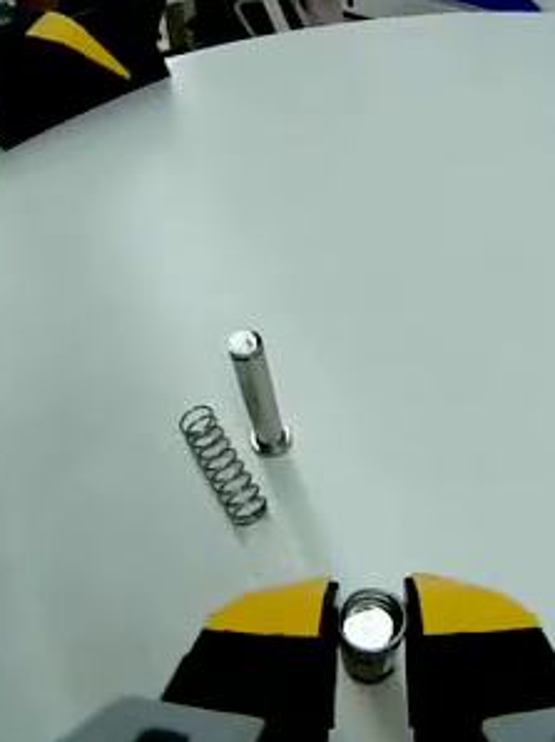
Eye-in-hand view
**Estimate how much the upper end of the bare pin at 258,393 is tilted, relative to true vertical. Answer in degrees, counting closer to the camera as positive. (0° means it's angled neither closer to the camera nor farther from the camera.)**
0

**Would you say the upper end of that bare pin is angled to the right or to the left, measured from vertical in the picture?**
To the left

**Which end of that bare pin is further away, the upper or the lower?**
The lower end

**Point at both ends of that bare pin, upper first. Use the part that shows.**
241,329 and 276,456

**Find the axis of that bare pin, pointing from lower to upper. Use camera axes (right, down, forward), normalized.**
x=-0.13, y=-0.64, z=-0.76

